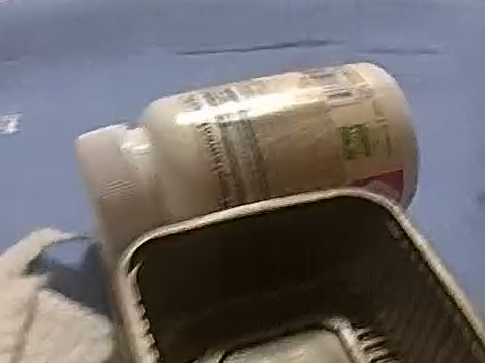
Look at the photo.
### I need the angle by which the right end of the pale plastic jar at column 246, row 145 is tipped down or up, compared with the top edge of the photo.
Up by 13 degrees.

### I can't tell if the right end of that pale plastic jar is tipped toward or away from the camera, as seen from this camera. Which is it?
Away.

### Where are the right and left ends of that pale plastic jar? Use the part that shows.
column 411, row 113 and column 84, row 188

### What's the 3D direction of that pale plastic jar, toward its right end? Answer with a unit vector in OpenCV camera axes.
[0.95, -0.24, 0.20]

